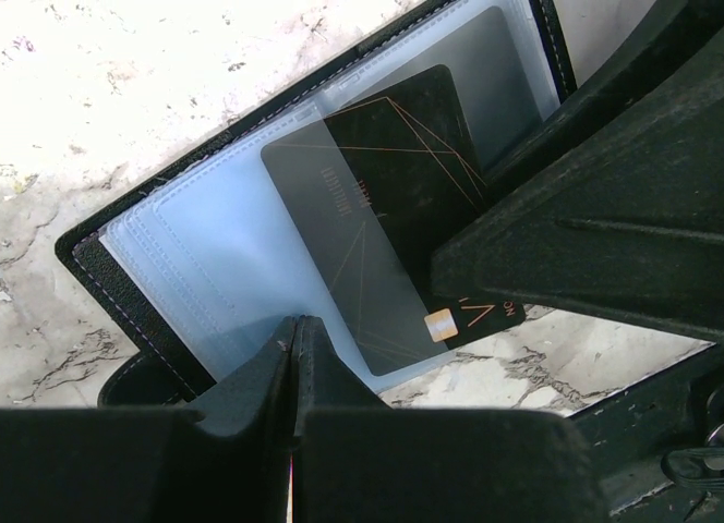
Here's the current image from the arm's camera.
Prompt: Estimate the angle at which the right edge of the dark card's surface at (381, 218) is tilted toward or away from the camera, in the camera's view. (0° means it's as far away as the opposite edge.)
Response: 11° away.

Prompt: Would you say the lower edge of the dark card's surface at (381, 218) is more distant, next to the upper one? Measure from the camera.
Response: Yes.

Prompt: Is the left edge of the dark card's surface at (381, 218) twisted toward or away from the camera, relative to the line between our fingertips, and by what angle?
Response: 3° toward.

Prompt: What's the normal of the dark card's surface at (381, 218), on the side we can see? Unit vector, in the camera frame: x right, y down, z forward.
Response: (0.15, 0.33, -0.93)

